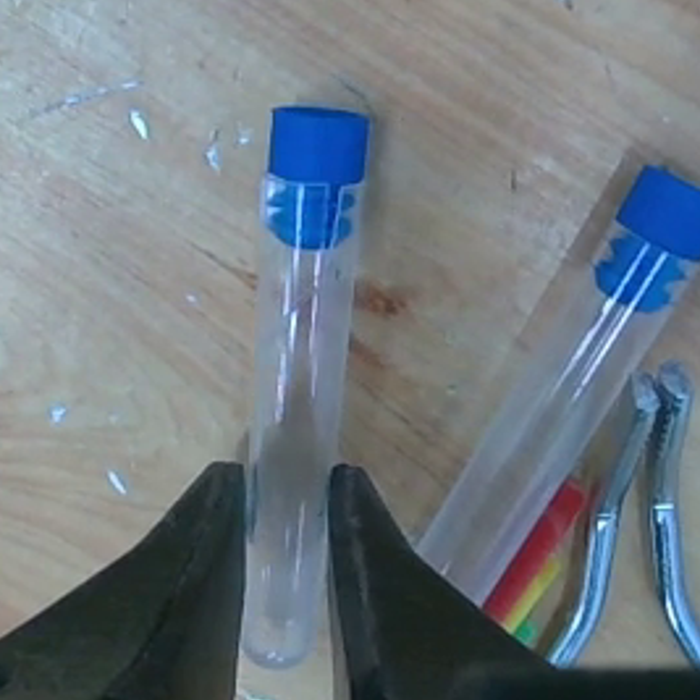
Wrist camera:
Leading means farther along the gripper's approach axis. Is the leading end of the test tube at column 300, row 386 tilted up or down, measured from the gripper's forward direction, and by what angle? 63° up.
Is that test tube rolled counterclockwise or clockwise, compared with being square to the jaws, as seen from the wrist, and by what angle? 6° clockwise.
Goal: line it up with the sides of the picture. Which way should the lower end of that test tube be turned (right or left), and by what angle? Turn it 5° right.
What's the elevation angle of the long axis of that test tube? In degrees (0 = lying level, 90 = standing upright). 4°.
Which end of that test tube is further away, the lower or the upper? Lower.
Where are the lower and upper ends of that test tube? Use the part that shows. column 273, row 667 and column 327, row 109
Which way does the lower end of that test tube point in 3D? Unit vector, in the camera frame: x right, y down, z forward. [-0.11, 0.92, 0.38]
